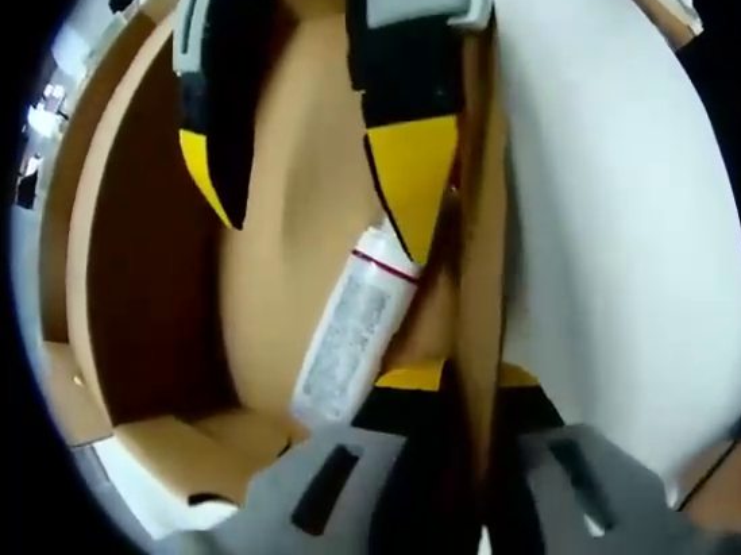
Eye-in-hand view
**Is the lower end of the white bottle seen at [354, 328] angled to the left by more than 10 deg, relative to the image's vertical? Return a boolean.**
True

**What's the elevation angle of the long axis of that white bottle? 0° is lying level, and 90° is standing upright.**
3 deg

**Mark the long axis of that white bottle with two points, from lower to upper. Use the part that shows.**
[316, 430] and [398, 225]

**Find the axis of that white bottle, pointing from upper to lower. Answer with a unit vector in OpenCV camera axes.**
x=-0.40, y=0.91, z=0.00

